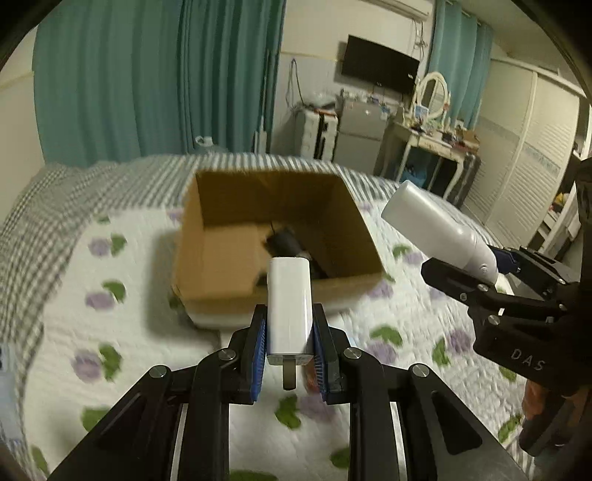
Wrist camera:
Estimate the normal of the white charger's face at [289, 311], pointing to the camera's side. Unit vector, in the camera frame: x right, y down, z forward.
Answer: (0.10, -0.63, -0.77)
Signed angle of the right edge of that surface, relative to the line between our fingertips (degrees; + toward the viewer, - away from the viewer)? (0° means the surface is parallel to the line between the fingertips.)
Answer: -3
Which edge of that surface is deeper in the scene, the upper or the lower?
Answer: Upper.
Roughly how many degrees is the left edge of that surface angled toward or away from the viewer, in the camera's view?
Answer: 5 degrees toward.
